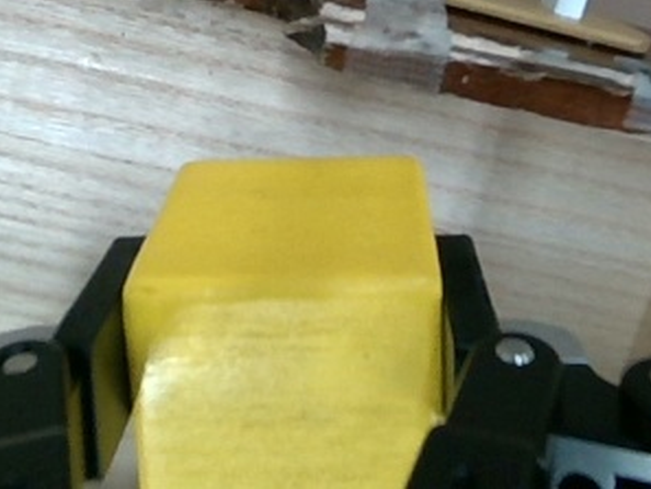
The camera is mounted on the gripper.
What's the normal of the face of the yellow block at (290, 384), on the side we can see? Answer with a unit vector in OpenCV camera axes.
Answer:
[-0.02, 0.46, -0.89]
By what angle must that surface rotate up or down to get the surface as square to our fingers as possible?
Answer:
turn it up by 2 degrees
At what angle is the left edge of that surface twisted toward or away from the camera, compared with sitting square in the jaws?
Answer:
0 degrees
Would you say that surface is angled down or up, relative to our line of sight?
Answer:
down
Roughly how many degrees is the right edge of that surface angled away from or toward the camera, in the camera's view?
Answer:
toward by 4 degrees
